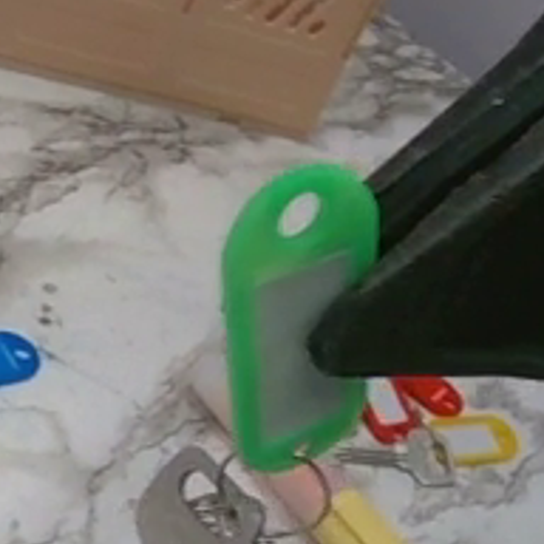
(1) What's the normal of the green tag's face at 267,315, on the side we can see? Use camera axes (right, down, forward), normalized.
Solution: x=0.50, y=0.49, z=-0.71
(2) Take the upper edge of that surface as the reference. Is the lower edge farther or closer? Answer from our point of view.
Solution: farther
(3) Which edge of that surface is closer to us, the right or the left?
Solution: left
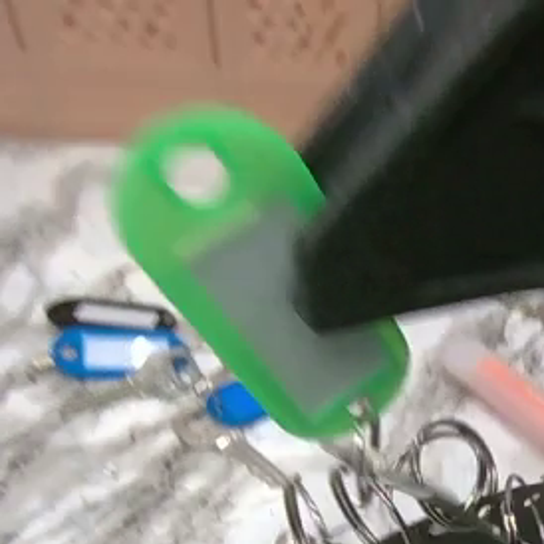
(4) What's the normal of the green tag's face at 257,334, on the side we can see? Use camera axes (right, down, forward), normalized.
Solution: x=0.34, y=0.40, z=-0.85
